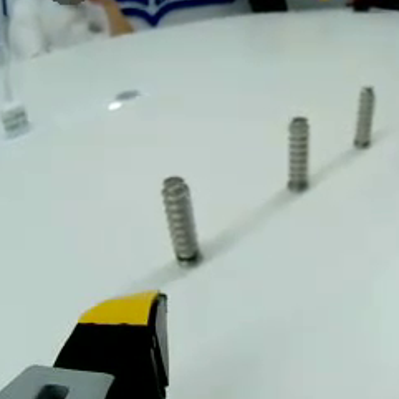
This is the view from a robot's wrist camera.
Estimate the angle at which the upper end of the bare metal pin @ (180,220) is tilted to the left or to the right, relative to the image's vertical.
left by 11 degrees
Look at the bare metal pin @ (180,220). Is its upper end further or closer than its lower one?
closer
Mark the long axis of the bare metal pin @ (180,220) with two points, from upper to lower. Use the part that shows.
(173,177) and (189,263)
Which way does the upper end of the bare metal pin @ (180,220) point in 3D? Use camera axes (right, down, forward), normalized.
x=-0.10, y=-0.81, z=-0.58
